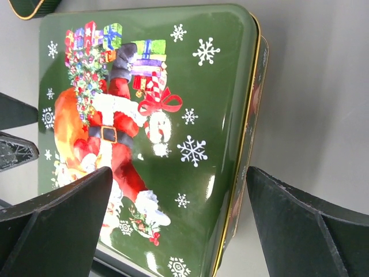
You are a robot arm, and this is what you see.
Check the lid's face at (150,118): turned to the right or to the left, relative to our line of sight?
left
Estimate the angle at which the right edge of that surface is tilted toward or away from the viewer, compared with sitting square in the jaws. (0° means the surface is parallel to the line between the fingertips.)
29° toward
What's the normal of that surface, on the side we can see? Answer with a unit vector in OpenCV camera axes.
(-0.47, 0.12, -0.88)
